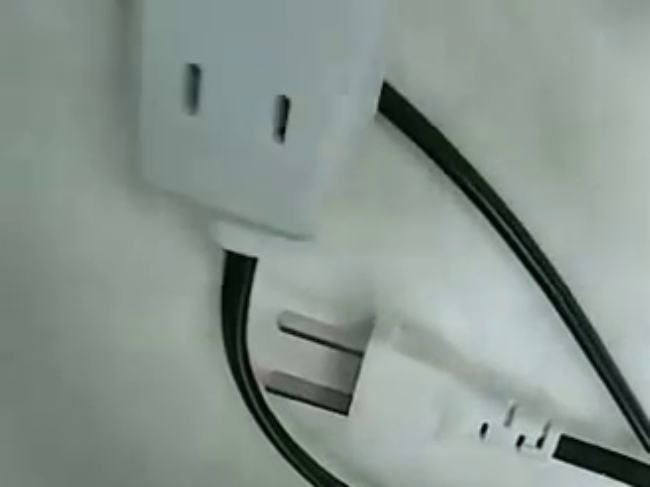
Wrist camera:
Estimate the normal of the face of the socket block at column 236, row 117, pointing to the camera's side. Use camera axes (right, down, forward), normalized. [-0.35, 0.36, -0.86]
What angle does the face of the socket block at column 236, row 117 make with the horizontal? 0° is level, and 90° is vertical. 5°.
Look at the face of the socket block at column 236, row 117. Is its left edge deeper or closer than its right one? Deeper.
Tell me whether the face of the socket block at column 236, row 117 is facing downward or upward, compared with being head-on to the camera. Downward.
